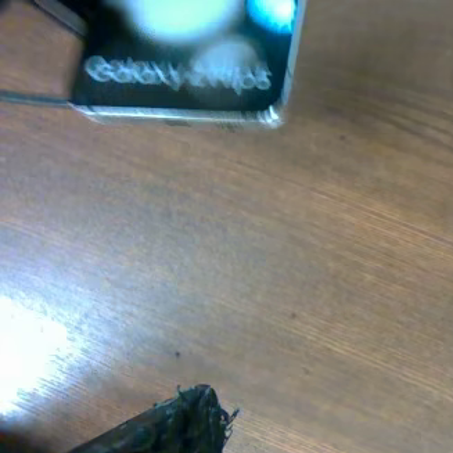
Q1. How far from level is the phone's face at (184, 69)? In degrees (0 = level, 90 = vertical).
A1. 3 degrees.

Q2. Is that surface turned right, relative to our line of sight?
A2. No.

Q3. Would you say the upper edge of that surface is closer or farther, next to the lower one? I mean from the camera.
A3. Farther.

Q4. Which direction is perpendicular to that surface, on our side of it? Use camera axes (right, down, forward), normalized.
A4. [-0.40, -0.25, -0.88]

